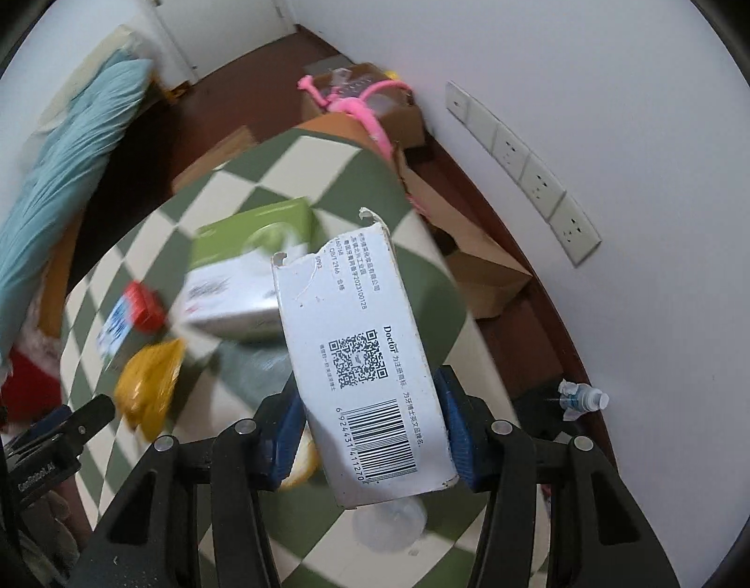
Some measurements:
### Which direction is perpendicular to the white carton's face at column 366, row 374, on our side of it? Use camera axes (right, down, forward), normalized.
x=-0.08, y=-0.24, z=-0.97

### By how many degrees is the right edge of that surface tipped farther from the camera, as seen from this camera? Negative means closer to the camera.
-6

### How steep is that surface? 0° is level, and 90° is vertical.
6 degrees

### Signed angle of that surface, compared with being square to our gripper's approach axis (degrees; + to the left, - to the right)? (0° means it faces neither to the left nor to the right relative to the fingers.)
6

